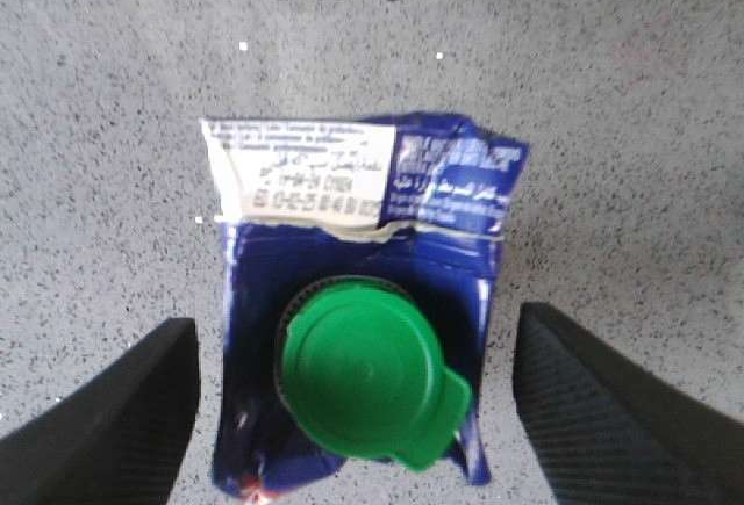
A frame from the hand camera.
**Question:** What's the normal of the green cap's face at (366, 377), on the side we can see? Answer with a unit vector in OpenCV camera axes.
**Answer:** (-0.07, -0.13, -0.99)

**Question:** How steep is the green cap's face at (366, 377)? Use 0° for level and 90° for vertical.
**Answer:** 10 degrees.

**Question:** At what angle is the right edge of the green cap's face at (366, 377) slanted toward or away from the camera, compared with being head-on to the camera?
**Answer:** Toward by 4 degrees.

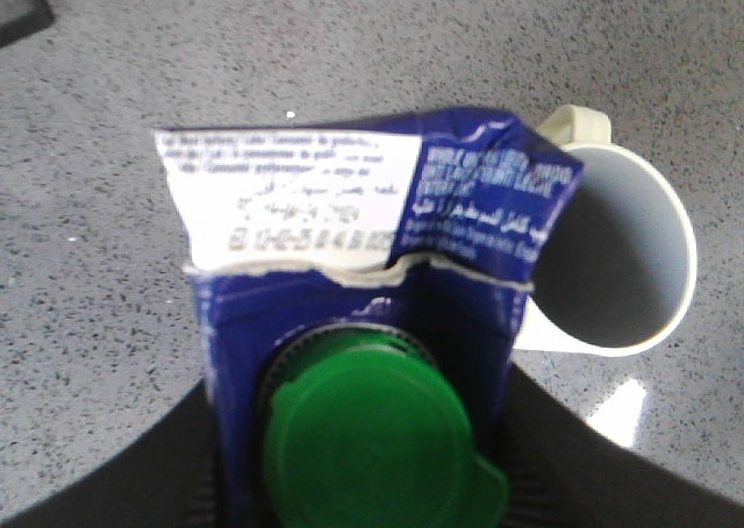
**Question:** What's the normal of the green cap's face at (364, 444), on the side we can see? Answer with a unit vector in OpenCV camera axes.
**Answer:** (0.15, 0.12, -0.98)

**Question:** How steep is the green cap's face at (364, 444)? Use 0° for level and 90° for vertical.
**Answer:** 16 degrees.

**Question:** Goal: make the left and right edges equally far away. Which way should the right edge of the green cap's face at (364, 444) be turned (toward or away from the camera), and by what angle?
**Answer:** Turn it toward the camera by 8 degrees.

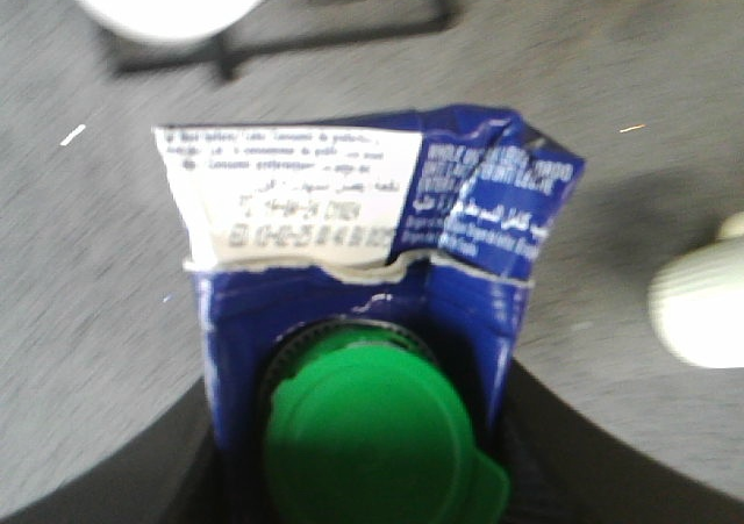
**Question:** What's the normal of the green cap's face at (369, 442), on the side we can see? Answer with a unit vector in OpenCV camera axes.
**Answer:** (0.04, 0.06, -1.00)

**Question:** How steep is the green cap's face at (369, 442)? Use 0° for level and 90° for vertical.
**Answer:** 21 degrees.

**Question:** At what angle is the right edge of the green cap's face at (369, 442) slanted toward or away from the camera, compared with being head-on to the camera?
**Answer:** Away by 2 degrees.

